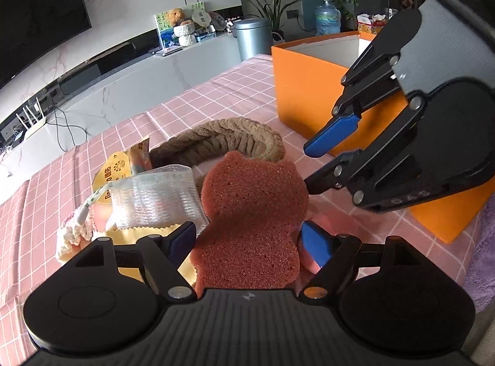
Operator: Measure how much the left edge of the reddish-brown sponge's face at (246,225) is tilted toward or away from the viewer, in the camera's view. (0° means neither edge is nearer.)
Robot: away by 1°
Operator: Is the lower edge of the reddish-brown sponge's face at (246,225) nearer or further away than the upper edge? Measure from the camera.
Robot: nearer
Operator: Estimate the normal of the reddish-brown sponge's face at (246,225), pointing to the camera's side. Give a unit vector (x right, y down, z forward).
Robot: [-0.01, -0.32, -0.95]
